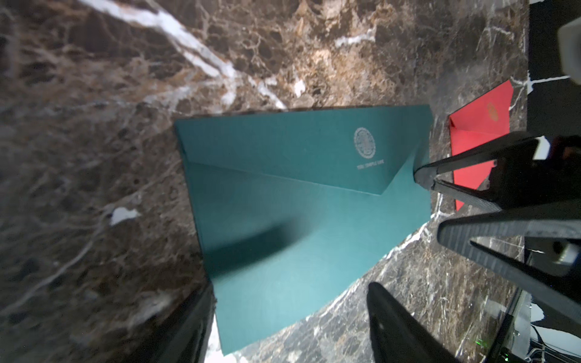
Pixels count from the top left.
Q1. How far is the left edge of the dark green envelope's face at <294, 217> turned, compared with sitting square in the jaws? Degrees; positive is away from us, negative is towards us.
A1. -32

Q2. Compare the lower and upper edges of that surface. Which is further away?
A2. The lower edge

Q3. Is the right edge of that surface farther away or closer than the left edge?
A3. Farther away

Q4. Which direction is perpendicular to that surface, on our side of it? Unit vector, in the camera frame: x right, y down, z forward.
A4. (0.55, 0.10, -0.83)

